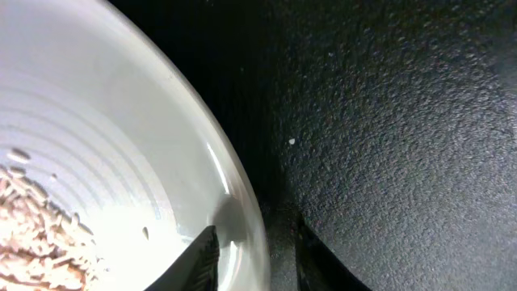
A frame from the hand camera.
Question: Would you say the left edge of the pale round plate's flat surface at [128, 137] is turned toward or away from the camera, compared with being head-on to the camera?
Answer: Away from the camera

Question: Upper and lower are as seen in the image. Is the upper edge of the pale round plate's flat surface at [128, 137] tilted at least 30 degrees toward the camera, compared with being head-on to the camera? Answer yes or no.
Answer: No

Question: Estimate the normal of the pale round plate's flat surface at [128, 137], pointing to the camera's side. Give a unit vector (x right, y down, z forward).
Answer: x=-0.13, y=0.33, z=-0.93

